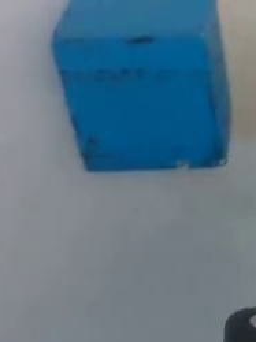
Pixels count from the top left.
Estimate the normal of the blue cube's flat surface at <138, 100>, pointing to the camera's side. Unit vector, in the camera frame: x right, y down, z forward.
[-0.17, 0.49, -0.86]
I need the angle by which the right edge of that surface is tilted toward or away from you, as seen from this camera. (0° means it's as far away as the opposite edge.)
10 degrees toward me
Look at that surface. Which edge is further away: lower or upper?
the lower edge
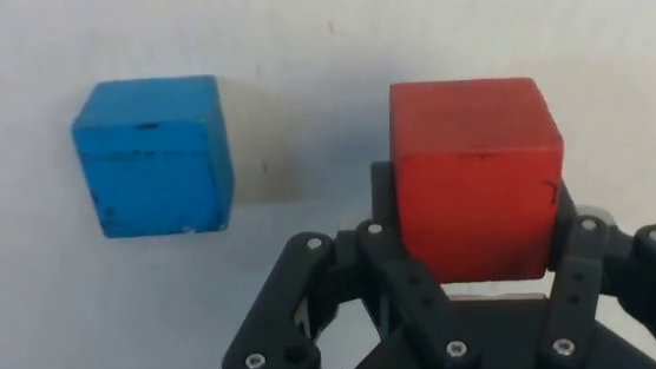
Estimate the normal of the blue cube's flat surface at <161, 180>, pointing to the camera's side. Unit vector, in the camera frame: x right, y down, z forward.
[0.01, 0.44, -0.90]
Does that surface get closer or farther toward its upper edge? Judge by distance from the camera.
closer
